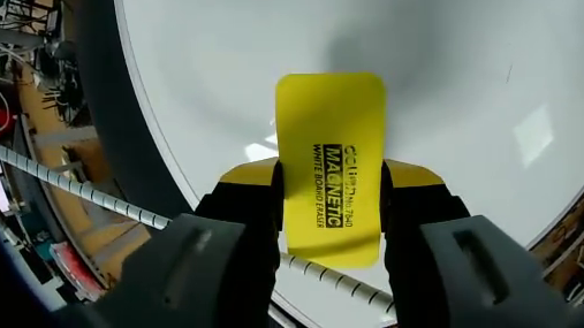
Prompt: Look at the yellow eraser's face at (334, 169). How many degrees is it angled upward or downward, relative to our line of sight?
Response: Downward by 21 degrees.

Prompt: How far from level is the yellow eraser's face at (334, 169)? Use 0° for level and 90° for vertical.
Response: 2 degrees.

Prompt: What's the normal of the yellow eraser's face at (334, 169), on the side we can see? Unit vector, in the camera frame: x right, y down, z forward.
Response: [-0.19, 0.33, -0.92]

